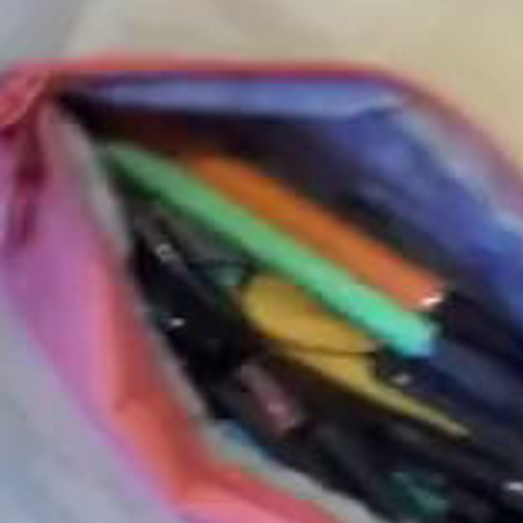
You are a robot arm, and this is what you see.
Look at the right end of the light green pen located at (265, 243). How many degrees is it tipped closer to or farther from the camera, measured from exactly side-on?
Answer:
Closer to the camera by 10 deg
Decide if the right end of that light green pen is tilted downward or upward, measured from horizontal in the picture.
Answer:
Downward
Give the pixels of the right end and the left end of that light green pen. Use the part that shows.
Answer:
(432, 348) and (106, 143)
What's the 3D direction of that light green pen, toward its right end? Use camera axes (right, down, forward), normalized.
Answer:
x=0.81, y=0.56, z=-0.16
